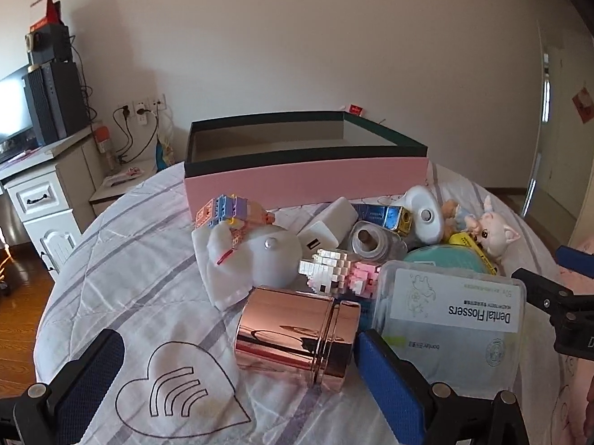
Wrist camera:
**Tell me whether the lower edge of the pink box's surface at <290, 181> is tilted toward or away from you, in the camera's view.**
Away from me

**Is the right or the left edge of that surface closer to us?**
The left edge

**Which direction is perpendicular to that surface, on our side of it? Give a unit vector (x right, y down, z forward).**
(0.33, 0.50, -0.80)

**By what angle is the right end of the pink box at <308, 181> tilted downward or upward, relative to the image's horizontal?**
4 degrees upward

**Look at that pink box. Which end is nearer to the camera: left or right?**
The left end

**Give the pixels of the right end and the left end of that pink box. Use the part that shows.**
<429, 177> and <186, 194>

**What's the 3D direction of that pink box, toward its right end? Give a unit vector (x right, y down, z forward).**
(0.95, -0.11, 0.30)

